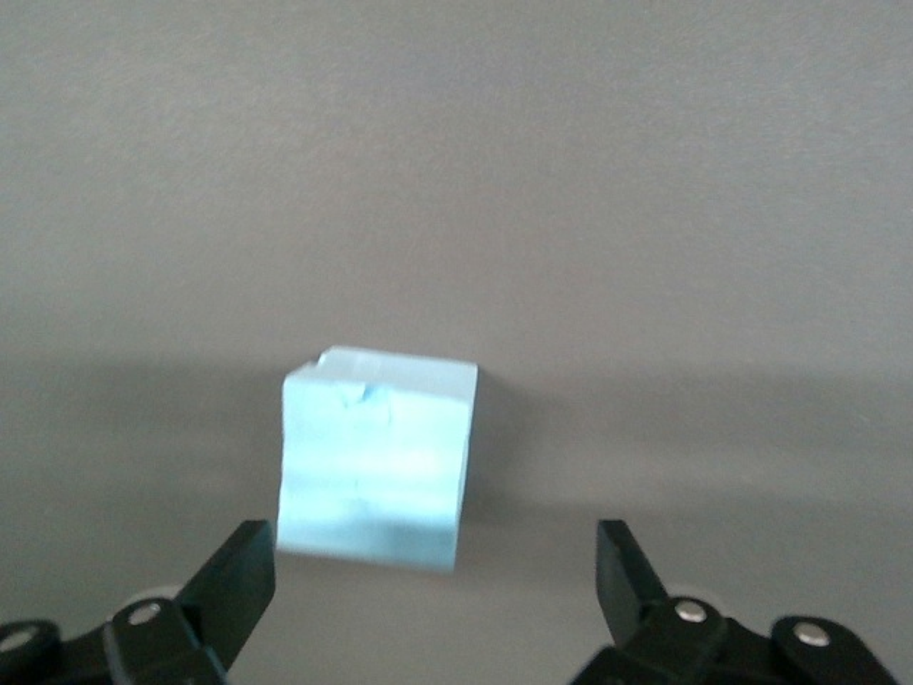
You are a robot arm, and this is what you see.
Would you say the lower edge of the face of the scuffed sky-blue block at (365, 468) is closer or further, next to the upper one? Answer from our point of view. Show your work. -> Normal (right, down, forward): x=-0.08, y=0.16, z=-0.98
Result: Further
